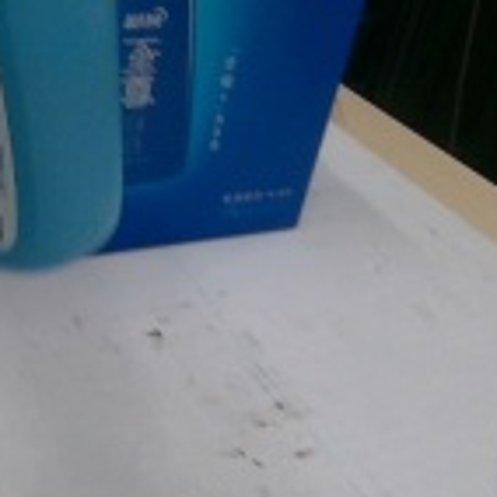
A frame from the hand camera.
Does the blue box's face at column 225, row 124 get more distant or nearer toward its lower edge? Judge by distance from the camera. more distant
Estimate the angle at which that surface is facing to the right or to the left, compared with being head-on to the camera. to the right by 30 deg
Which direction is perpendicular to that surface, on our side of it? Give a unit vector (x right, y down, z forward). [0.47, 0.53, -0.71]
